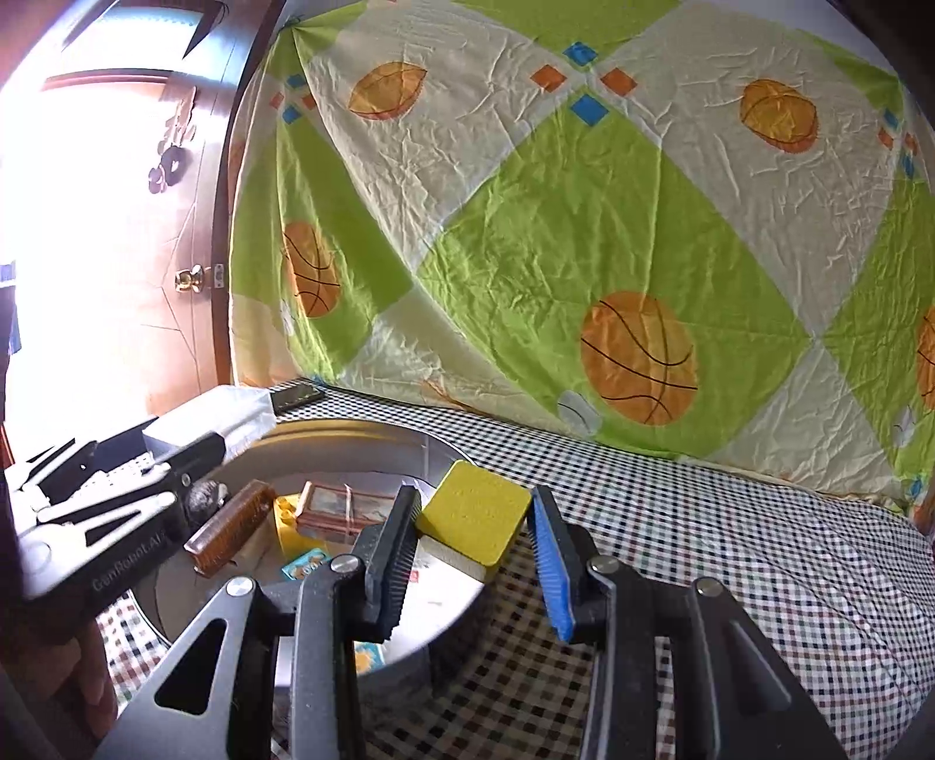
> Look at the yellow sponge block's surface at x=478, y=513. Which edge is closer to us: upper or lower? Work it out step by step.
Normal (right, down, forward): (-0.01, -0.66, -0.75)
Result: The lower edge.
